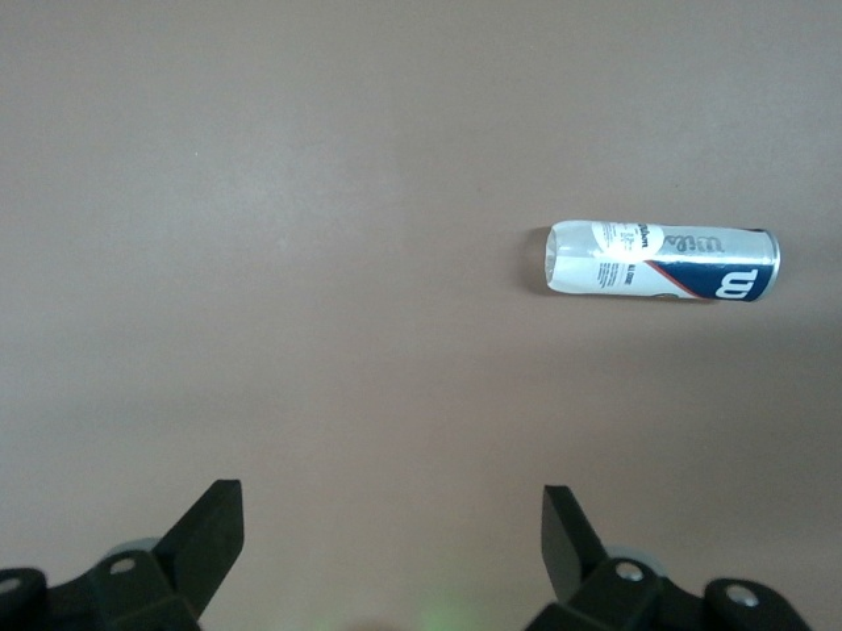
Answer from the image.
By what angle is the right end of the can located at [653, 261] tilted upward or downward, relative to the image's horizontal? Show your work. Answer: Ends: right [779, 267]; left [546, 256]
Result: 3 degrees down.
